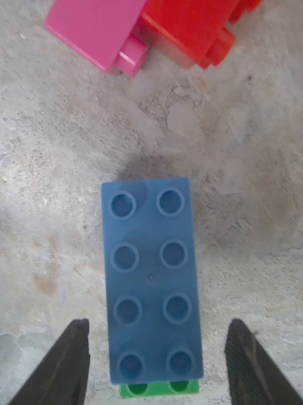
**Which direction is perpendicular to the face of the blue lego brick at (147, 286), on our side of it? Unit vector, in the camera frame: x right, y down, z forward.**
[-0.09, 0.04, -0.99]

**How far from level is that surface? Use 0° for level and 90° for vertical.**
22°

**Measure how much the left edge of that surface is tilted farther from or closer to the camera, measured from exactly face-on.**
6° farther

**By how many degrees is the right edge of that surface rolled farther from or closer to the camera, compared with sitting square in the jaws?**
4° closer

